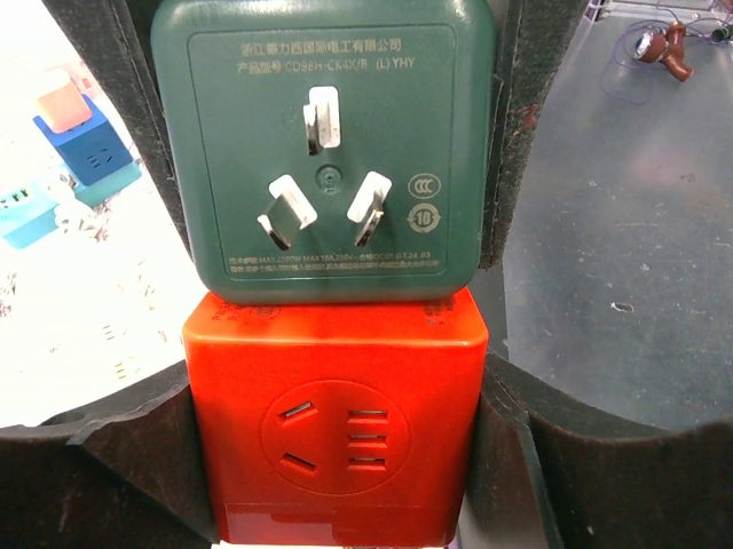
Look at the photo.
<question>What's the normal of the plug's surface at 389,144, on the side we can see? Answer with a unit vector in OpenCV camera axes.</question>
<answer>[-0.01, 0.39, -0.92]</answer>
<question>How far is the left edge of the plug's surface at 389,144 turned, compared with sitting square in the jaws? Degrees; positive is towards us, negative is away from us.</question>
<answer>0</answer>
